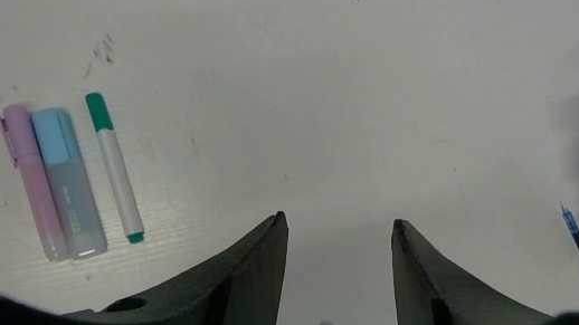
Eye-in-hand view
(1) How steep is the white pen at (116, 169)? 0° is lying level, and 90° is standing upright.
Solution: 0°
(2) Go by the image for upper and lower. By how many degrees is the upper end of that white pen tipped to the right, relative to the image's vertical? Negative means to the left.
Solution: -16
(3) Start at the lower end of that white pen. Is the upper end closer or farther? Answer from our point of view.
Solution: farther
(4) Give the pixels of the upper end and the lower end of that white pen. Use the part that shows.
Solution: (94, 92) and (137, 243)
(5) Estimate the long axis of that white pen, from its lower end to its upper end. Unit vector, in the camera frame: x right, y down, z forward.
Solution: x=-0.29, y=-0.95, z=0.13
